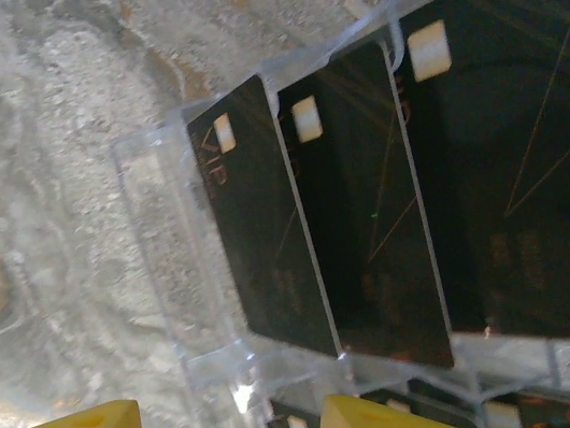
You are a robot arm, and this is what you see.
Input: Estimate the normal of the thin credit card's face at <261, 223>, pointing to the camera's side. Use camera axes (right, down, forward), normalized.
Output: (-0.75, 0.27, -0.60)
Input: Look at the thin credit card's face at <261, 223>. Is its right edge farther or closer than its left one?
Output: Closer.
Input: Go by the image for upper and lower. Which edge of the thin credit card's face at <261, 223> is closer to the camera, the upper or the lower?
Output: Upper.
